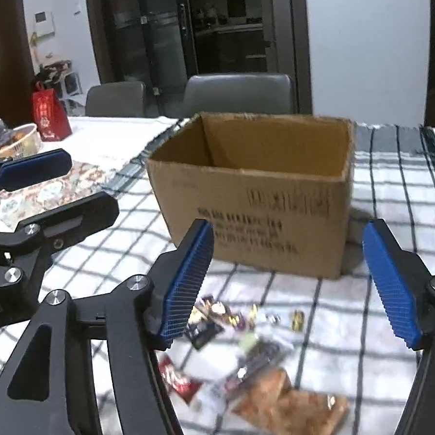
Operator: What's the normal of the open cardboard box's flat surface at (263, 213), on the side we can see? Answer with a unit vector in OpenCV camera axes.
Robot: (-0.44, 0.65, -0.62)
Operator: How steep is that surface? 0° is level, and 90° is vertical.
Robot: 89 deg
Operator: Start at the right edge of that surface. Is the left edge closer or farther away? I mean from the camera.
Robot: farther away
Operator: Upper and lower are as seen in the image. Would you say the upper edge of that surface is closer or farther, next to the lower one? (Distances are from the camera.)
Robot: closer
